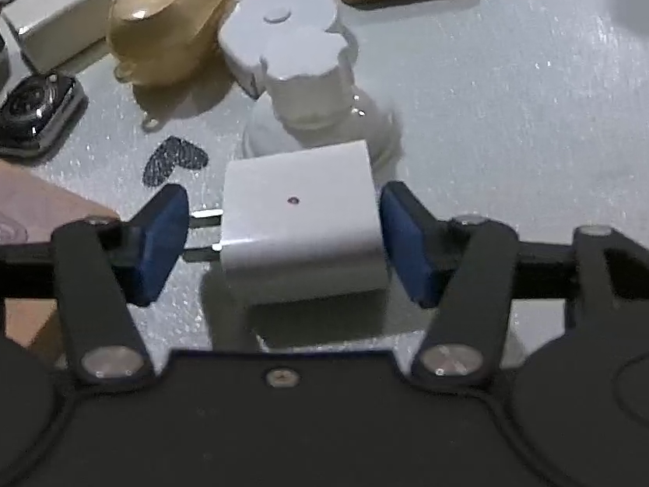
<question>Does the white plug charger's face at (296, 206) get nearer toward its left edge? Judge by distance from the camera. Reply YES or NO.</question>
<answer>NO</answer>
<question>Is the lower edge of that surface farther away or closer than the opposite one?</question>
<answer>Closer</answer>
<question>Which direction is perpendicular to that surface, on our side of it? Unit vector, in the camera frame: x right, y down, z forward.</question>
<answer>(-0.16, -0.56, -0.82)</answer>
